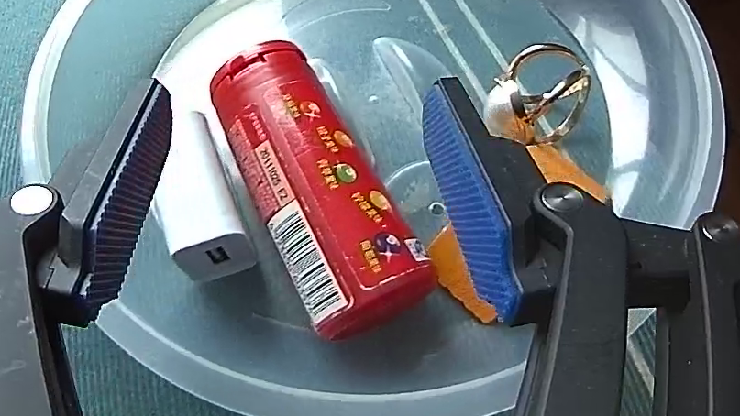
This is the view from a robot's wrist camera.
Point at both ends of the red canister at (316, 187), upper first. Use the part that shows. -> (249, 48) and (386, 322)
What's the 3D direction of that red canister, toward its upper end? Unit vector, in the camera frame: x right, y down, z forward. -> [-0.44, -0.82, 0.36]
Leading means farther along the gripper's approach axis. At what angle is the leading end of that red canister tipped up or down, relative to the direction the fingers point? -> 22° up.
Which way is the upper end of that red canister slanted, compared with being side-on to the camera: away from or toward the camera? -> Away.
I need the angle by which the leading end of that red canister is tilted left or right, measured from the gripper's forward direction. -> 23° left.
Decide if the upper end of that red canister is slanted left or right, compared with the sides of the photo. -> Left.
